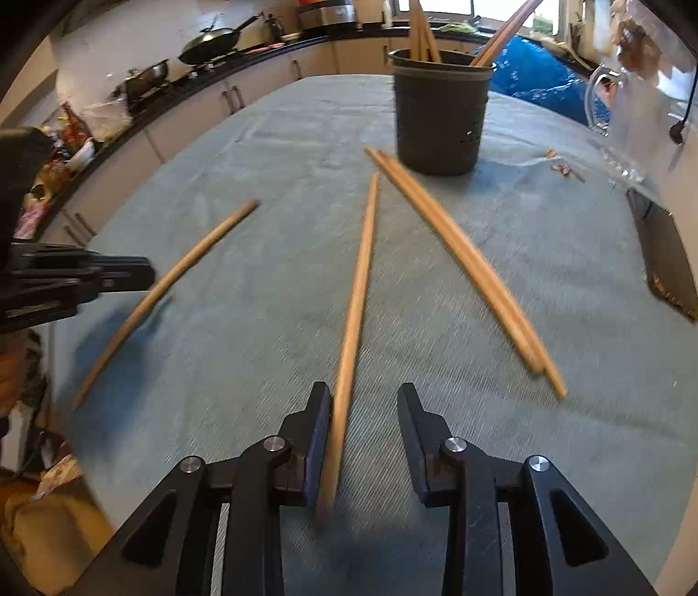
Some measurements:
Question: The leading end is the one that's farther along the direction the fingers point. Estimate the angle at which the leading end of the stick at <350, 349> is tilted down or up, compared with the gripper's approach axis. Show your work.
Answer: Ends: upper <377, 172>; lower <324, 524>
Axis, lower to upper (right, down, forward): x=0.14, y=-0.84, z=0.52
Fingers: x=0.04, y=-0.19, z=0.98
Result: up by 47°

